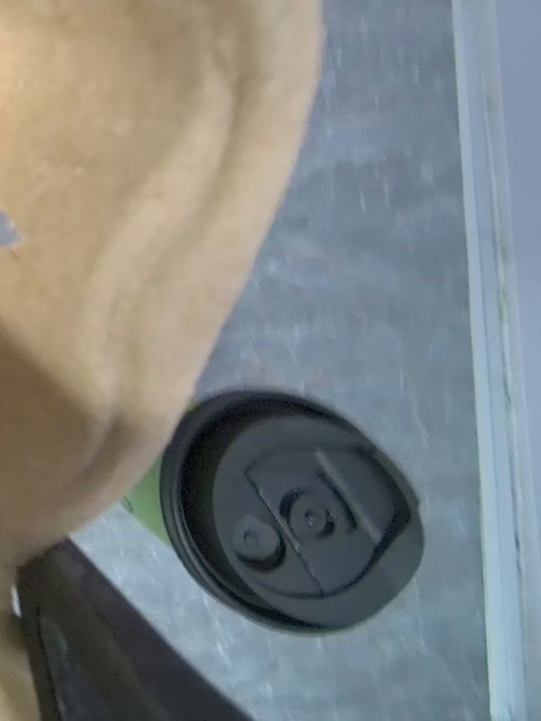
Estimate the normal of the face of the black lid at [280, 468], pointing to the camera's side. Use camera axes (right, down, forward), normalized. [0.52, -0.03, -0.85]
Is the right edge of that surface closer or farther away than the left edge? Farther away
